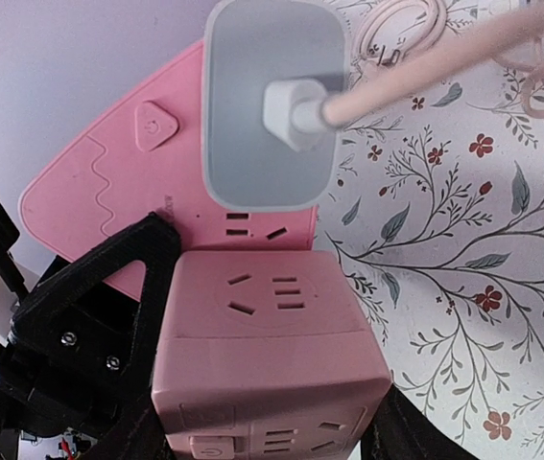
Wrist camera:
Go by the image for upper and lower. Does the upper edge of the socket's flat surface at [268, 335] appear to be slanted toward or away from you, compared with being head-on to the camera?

Away

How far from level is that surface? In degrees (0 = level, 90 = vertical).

67°

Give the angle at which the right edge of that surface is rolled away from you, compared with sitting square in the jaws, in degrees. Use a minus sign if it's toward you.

6

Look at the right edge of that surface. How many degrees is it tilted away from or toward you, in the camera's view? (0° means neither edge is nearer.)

6° away

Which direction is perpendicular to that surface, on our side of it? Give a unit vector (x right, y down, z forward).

[0.08, -0.88, -0.48]

